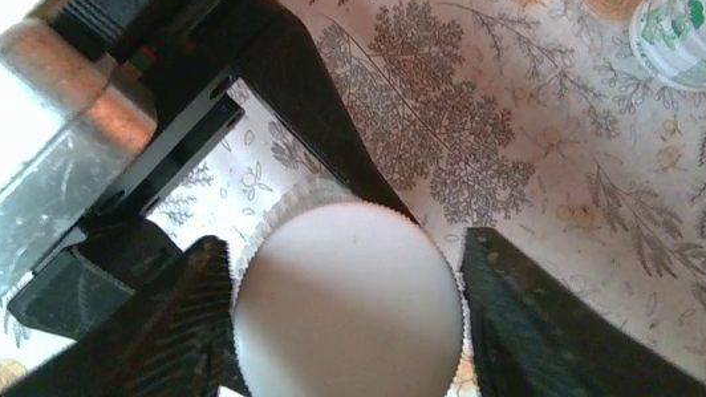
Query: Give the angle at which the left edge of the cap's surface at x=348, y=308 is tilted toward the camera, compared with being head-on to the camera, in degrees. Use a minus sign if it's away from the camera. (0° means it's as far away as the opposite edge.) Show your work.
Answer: Normal (right, down, forward): (0.09, 0.02, -1.00)
Result: 5
